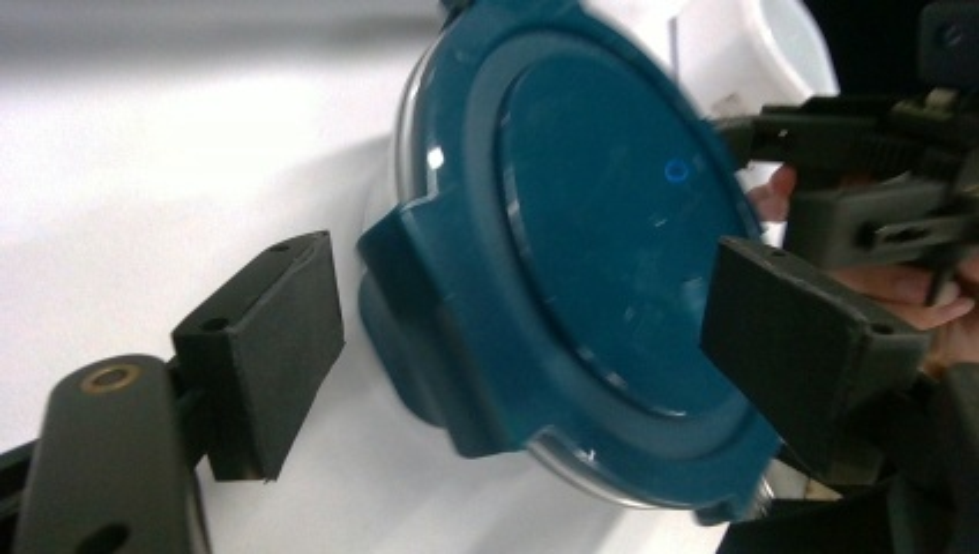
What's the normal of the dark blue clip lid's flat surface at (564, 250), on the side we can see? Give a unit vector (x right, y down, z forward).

x=0.56, y=-0.30, z=-0.77

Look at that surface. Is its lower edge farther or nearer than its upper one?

nearer

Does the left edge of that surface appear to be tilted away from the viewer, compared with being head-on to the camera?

no

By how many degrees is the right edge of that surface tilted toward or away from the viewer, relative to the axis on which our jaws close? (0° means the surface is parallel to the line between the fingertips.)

34° away

